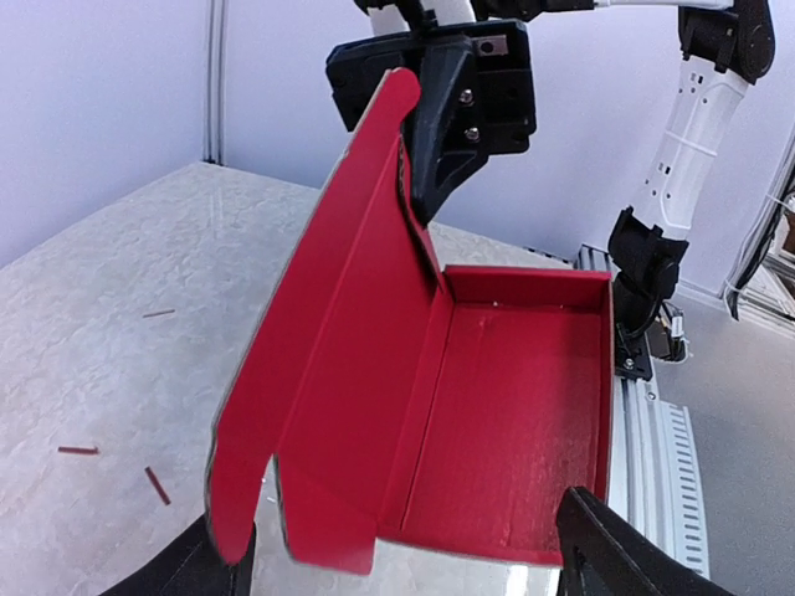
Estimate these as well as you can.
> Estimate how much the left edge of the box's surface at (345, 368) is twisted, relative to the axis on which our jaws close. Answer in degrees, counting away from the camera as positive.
-68
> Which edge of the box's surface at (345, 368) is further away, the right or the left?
the right edge
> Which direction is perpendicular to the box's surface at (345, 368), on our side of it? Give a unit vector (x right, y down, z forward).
[0.93, 0.03, -0.37]
